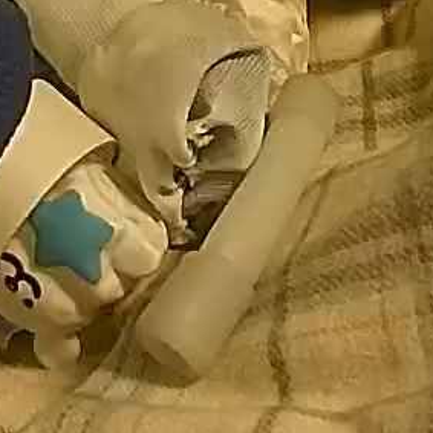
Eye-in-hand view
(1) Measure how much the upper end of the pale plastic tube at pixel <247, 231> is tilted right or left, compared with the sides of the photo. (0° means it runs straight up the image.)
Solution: 31° right
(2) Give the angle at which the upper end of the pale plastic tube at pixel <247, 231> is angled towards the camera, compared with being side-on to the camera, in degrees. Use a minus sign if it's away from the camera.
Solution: -38
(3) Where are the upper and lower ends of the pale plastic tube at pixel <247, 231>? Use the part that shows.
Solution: <333, 86> and <160, 374>
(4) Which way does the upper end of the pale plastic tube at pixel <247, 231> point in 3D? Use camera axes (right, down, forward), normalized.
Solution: (0.43, -0.68, 0.59)
